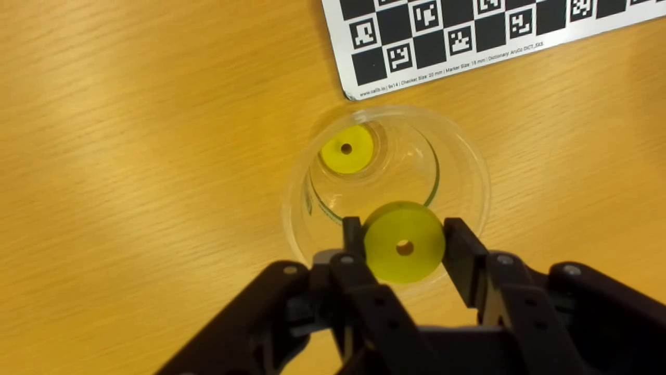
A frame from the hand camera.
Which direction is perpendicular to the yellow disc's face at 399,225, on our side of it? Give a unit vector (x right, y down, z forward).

[0.01, 0.19, -0.98]

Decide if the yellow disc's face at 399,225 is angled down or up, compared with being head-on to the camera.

Down.

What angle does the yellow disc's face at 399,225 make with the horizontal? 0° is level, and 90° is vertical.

13 degrees.

